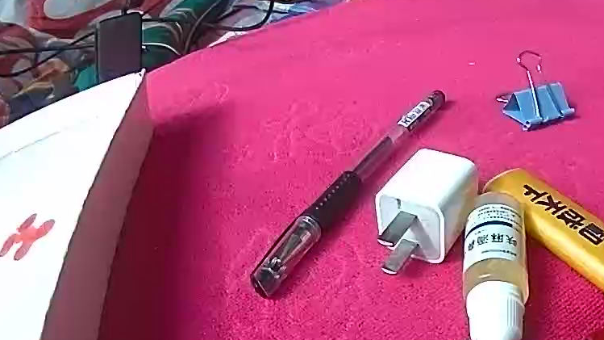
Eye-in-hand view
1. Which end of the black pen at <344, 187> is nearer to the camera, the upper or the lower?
lower
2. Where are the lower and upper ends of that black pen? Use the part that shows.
<257, 292> and <441, 91>
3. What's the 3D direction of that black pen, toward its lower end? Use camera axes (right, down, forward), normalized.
[-0.57, 0.53, -0.63]
